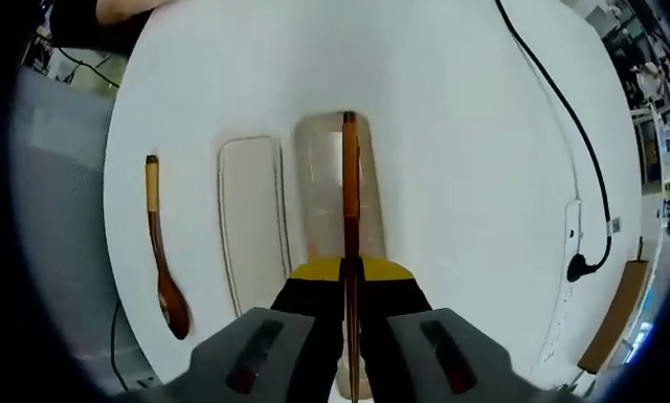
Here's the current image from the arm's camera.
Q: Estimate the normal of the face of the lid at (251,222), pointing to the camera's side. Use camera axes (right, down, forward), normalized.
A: x=-0.05, y=0.00, z=-1.00
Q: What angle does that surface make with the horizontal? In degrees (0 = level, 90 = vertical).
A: 1°
